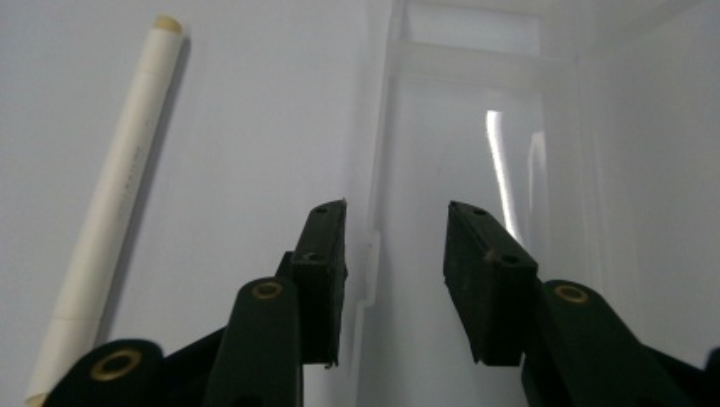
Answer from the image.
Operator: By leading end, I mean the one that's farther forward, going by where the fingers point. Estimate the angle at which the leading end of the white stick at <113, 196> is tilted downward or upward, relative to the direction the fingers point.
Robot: upward by 55 degrees
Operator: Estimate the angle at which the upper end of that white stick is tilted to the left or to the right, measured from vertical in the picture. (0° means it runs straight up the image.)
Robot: to the right by 18 degrees
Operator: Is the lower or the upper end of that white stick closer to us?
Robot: the lower end
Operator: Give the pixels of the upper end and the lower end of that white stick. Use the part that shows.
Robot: <170, 17> and <46, 404>
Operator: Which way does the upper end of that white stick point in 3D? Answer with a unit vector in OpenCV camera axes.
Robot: (0.10, -0.95, 0.30)
